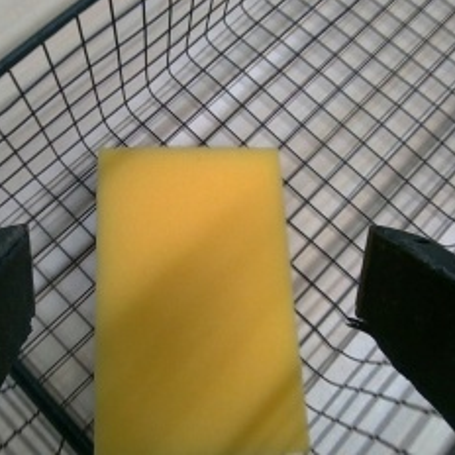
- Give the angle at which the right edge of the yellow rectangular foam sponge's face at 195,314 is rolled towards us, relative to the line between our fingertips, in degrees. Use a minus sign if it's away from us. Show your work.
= Normal (right, down, forward): (0.18, -0.24, -0.95)
Line between the fingertips: (0.99, 0.00, 0.16)
Result: -1
